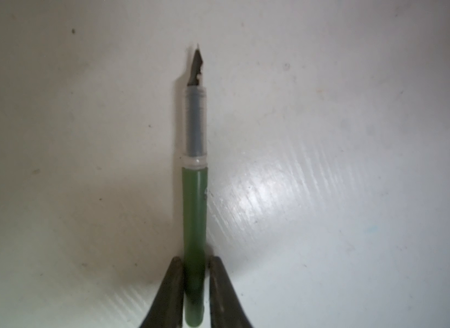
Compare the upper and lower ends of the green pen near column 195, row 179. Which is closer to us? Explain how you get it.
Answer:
Ends: upper column 196, row 48; lower column 194, row 326
Axis, lower to upper (right, down, forward): [0.04, -0.98, -0.18]
Result: Upper.
